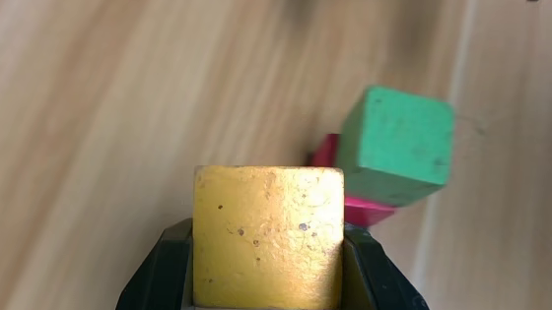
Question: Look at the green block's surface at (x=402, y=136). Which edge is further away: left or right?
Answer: Right.

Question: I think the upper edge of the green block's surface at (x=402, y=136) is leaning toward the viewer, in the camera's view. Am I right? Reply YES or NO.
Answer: NO

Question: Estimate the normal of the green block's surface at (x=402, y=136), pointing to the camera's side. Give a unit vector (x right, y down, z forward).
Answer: (0.11, -0.37, -0.92)

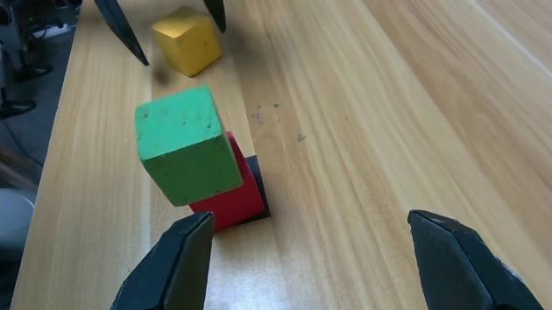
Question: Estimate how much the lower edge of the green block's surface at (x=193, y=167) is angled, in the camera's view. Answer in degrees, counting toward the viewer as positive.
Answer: -40

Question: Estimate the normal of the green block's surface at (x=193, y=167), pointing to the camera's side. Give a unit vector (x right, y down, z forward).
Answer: (0.27, 0.62, -0.74)

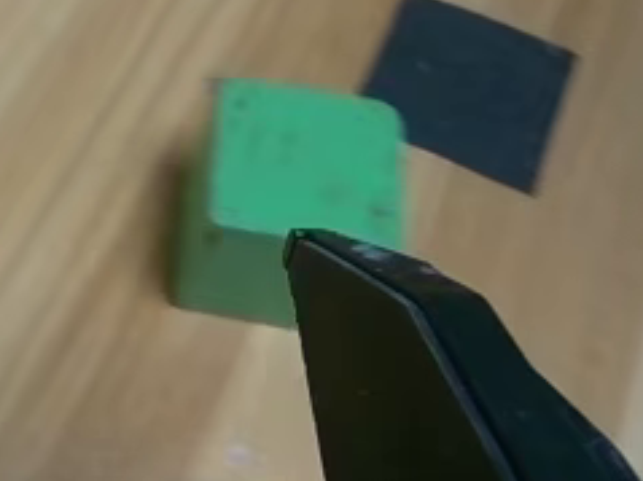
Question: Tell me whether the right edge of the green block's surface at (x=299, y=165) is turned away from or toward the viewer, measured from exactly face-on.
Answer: Away.

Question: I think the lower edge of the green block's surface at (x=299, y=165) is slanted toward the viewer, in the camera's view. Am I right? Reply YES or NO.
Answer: YES

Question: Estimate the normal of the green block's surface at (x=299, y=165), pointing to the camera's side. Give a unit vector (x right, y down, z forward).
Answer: (0.25, -0.49, -0.84)

